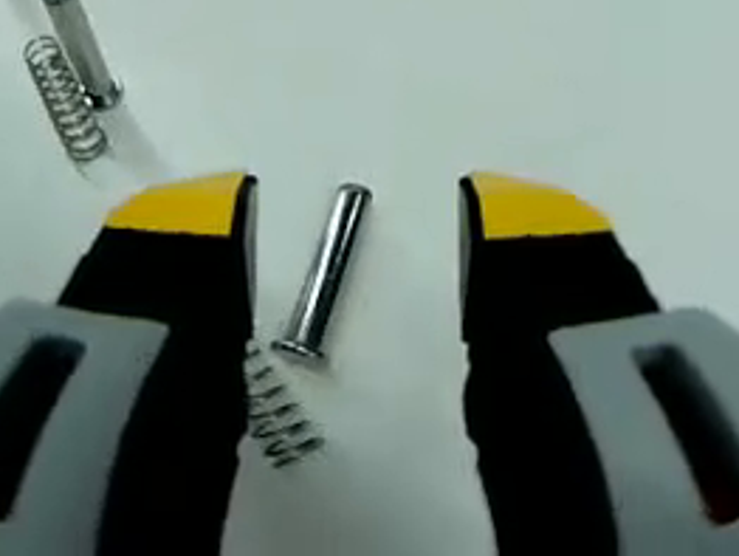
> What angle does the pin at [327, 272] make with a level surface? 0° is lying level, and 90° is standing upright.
7°.
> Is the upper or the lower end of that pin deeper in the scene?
The upper end.
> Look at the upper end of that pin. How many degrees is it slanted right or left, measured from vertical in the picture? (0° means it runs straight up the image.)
19° right.
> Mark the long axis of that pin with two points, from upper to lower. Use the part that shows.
[357, 183] and [296, 359]
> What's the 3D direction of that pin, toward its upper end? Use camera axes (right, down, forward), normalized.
[0.24, -0.88, 0.41]
